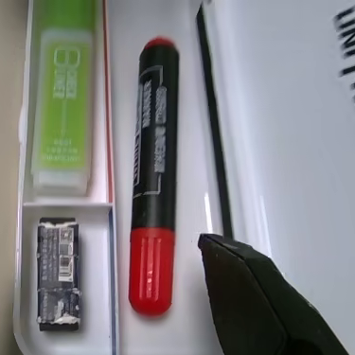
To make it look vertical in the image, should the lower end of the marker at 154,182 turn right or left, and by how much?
turn it right by 2 deg
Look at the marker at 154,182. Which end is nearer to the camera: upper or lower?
lower
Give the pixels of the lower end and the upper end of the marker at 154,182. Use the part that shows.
150,315 and 159,37
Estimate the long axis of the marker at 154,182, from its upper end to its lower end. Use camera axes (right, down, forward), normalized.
[0.00, 0.93, -0.38]
